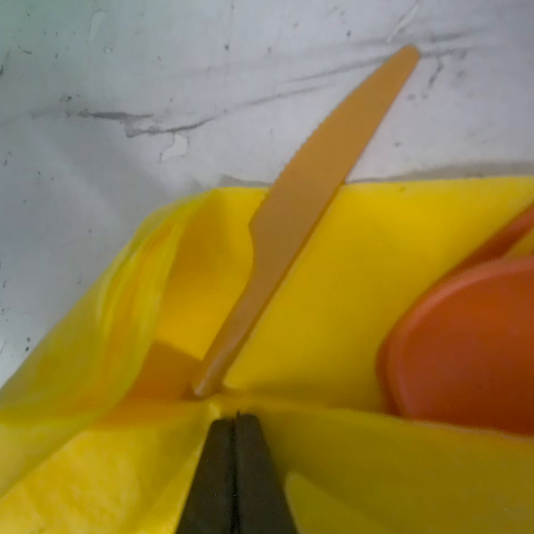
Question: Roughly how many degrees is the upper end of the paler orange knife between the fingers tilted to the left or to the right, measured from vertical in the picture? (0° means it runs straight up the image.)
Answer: Right by 29°

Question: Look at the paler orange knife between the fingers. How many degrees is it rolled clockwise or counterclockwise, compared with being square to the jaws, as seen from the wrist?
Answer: CW by 31°

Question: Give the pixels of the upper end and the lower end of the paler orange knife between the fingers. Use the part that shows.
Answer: column 395, row 37 and column 195, row 396

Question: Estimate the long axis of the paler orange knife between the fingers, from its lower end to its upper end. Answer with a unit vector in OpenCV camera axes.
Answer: (0.51, -0.84, -0.18)

